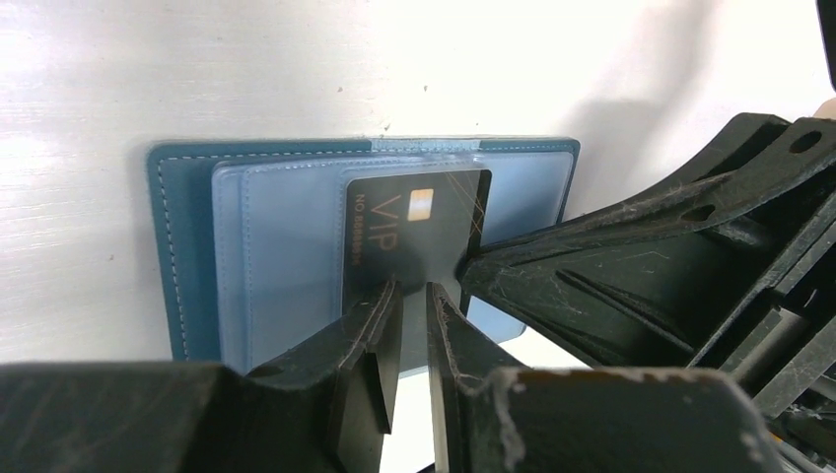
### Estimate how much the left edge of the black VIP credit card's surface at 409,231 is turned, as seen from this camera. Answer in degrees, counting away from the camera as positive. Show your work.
Normal (right, down, forward): x=0.53, y=0.37, z=-0.76
Result: -33

